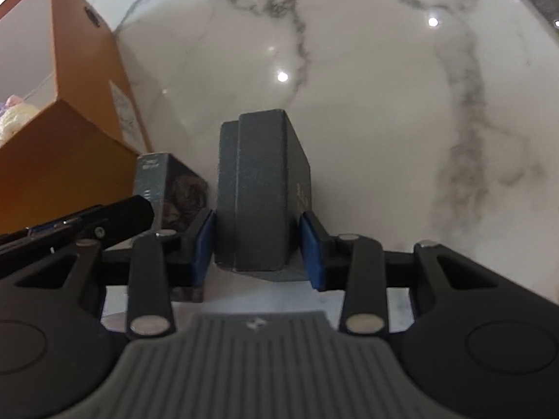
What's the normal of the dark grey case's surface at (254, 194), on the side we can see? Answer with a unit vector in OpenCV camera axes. (-0.24, -0.28, -0.93)
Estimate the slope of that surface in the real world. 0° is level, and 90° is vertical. 2°
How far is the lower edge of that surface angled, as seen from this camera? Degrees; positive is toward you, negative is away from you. 20
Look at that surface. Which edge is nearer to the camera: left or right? the right edge
